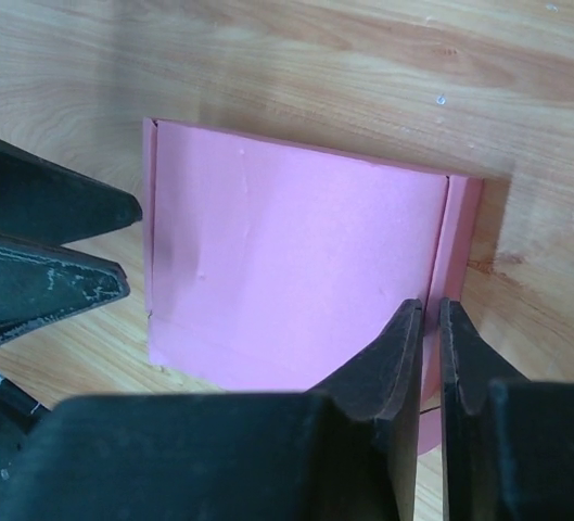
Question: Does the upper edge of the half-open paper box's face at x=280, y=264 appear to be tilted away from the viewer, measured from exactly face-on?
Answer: No.

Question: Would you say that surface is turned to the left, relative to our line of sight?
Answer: Yes.

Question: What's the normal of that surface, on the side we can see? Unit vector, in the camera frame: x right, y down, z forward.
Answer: (-0.60, 0.18, -0.78)

